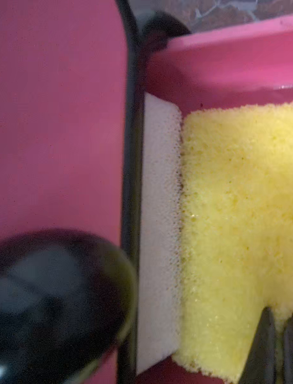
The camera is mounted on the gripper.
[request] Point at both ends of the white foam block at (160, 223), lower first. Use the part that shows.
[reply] (156, 367) and (163, 96)
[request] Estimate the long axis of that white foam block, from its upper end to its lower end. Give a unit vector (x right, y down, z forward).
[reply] [-0.03, 1.00, -0.02]
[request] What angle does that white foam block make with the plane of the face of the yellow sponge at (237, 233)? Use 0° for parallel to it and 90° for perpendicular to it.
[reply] 2 deg
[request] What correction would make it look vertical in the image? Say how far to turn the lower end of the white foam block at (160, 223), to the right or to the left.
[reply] turn it to the right by 1 deg
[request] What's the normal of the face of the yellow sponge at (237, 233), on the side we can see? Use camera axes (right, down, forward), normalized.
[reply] [-0.63, -0.07, -0.78]
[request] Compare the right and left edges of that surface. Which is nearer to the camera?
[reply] the right edge
